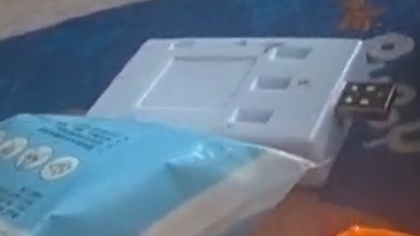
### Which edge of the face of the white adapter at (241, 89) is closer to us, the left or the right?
the right edge

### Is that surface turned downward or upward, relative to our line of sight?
upward

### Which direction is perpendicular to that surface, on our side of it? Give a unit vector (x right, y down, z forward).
(-0.26, -0.79, -0.55)

